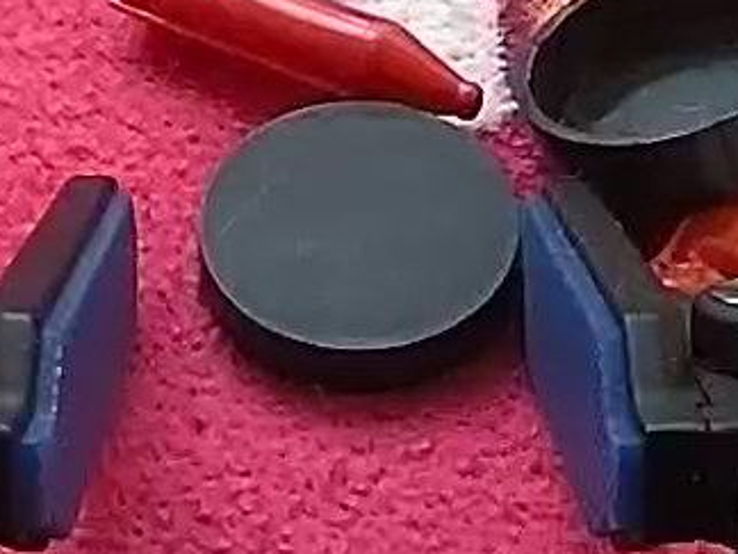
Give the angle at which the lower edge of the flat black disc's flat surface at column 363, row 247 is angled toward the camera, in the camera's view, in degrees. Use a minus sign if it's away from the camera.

35

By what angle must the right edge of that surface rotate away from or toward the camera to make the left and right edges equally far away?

turn it 6° away from the camera

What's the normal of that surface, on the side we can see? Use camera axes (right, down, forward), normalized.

(-0.08, -0.56, -0.83)

